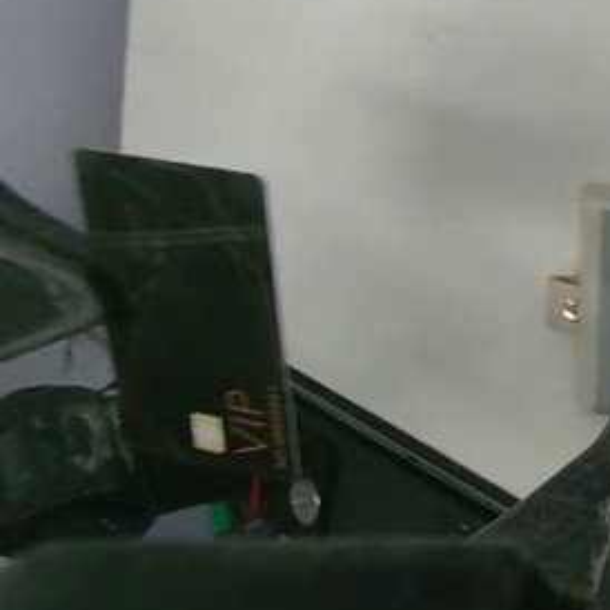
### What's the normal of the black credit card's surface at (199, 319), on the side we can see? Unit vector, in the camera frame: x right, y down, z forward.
(-0.56, 0.37, -0.74)

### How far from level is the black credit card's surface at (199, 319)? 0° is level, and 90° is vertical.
29°

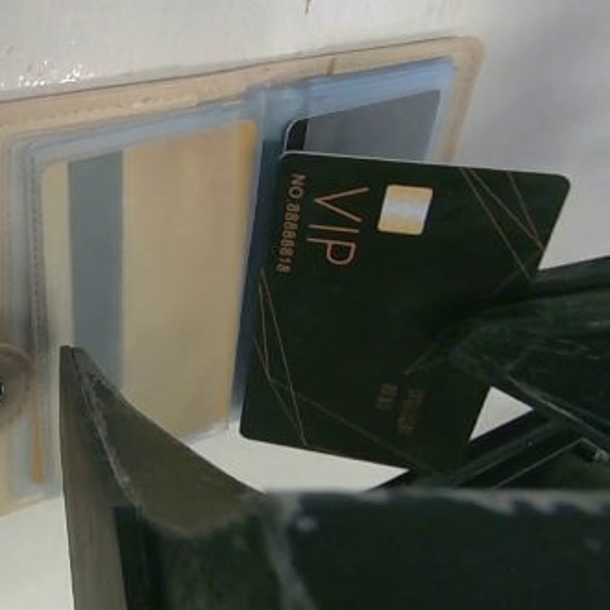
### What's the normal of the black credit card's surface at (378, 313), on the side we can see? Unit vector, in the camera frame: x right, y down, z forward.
(-0.13, 0.42, -0.90)

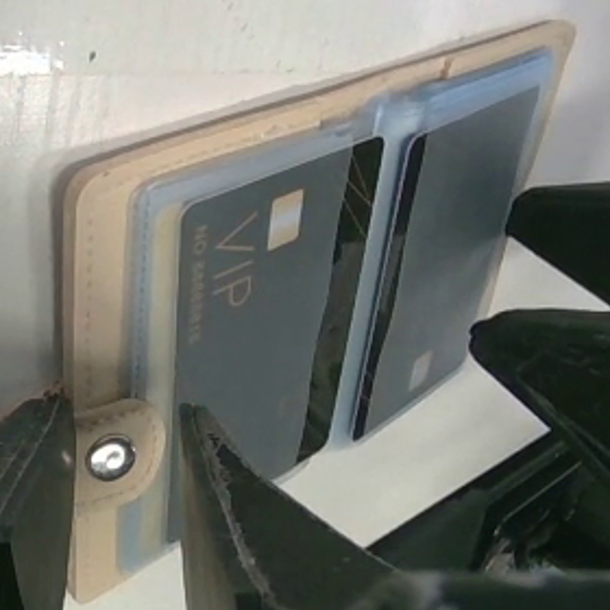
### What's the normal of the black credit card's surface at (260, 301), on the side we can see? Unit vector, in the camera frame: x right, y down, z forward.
(0.73, 0.44, -0.52)

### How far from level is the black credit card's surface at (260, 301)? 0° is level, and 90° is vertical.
1°

